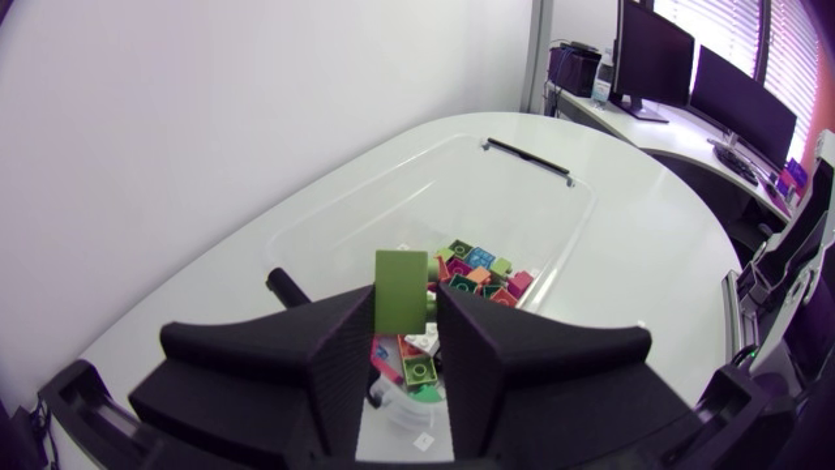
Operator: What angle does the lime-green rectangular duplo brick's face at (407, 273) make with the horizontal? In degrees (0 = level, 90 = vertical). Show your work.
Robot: Normal (right, down, forward): [0.04, -0.25, -0.97]
Up: [0.01, -0.72, -0.69]
Result: 32°
